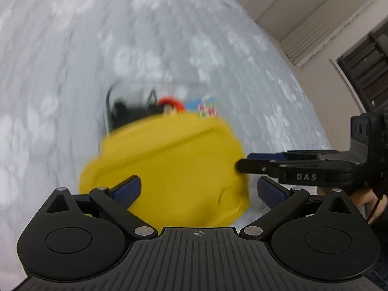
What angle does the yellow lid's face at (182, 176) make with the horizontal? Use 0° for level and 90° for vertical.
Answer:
15°
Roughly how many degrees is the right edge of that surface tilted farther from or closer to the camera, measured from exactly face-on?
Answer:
farther by 23°
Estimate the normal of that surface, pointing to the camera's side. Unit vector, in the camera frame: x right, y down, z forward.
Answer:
[0.45, -0.16, -0.88]
